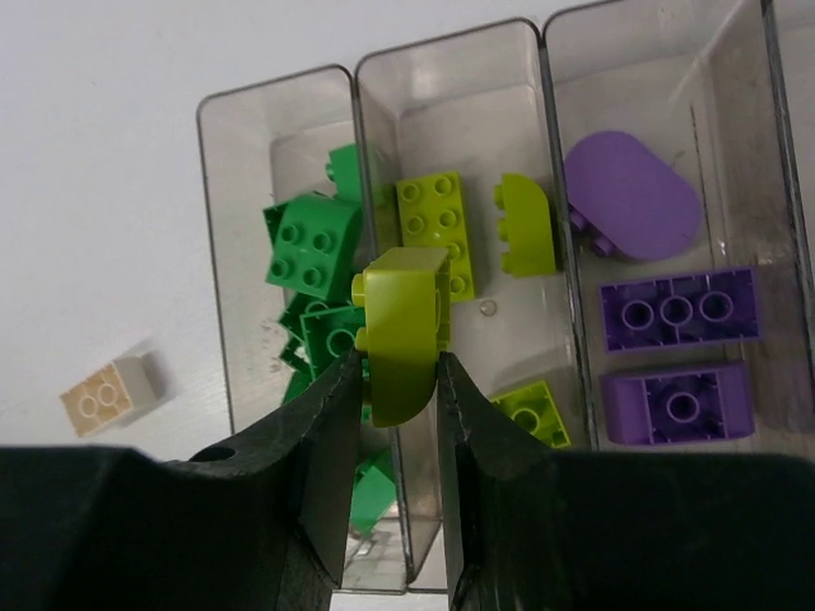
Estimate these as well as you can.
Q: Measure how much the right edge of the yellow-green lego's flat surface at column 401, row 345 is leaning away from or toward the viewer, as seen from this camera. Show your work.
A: Normal (right, down, forward): [-0.08, 0.30, -0.95]
Result: Toward by 6°
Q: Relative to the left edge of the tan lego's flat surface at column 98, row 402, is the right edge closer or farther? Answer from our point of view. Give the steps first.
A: Normal (right, down, forward): [-0.21, 0.06, -0.98]
Result: Closer
